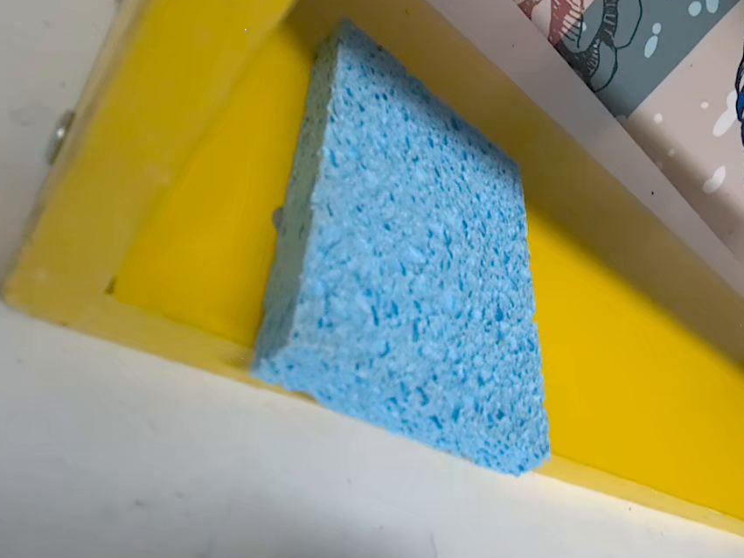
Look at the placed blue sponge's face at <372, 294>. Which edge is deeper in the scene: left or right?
right
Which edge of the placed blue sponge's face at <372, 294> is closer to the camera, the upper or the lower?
lower
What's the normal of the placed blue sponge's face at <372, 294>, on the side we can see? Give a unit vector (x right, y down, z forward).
[0.56, -0.52, -0.64]
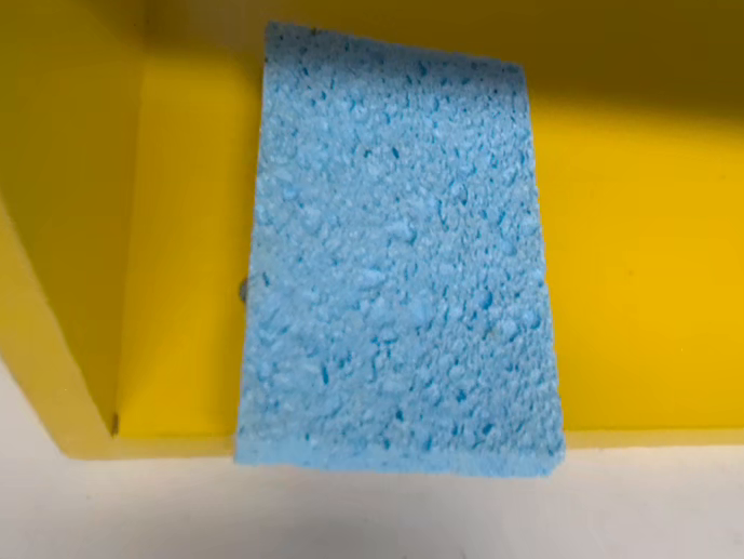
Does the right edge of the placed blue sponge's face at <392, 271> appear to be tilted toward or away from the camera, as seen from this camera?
away
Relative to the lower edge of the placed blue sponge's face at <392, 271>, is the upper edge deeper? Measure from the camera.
yep
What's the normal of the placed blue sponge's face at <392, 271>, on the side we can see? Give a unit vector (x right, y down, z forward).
[0.13, -0.53, -0.84]
